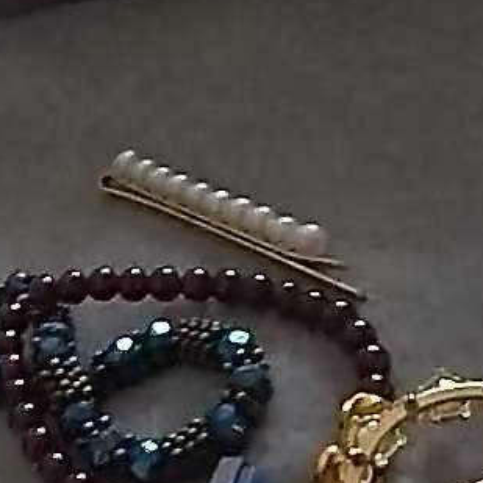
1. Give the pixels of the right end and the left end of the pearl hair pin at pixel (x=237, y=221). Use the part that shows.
(x=369, y=277) and (x=106, y=165)
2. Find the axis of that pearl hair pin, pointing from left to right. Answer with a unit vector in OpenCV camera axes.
x=0.70, y=0.31, z=-0.65
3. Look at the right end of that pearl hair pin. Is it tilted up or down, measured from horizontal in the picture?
Down.
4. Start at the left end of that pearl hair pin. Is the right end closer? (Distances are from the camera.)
Yes.
